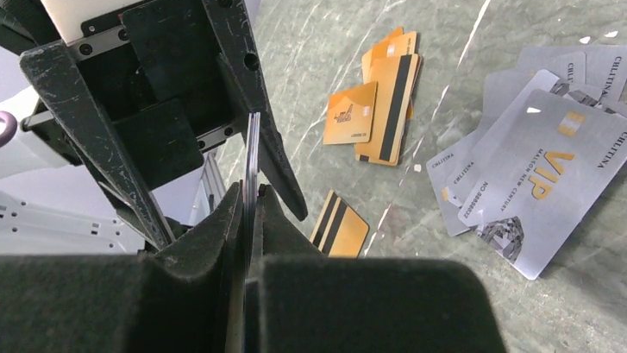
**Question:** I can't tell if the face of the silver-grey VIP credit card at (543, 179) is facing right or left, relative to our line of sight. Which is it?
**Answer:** left

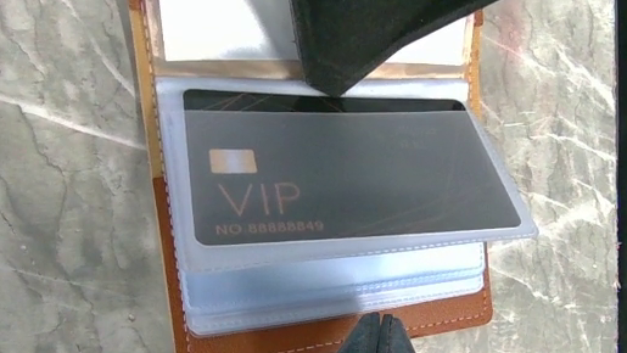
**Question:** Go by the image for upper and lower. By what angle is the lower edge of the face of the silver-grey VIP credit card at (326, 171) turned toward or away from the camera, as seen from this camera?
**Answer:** 40 degrees toward

